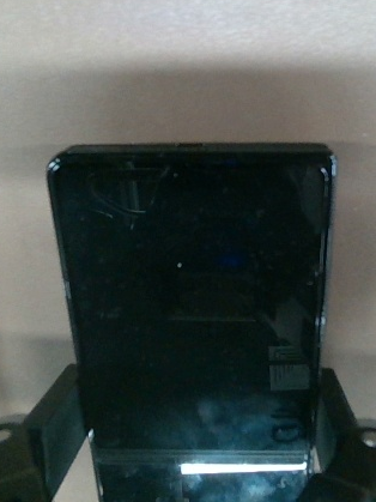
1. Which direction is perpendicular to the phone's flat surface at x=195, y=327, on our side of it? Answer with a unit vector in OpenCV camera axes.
(-0.12, 0.37, -0.92)
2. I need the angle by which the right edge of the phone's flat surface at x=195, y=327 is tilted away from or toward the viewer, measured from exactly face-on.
7 deg toward the viewer.
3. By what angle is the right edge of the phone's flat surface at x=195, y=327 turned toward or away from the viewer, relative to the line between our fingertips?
2 deg toward the viewer.
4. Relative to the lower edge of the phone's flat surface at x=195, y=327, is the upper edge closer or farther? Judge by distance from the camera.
Closer.
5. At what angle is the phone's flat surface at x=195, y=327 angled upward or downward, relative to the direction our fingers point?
11 deg downward.
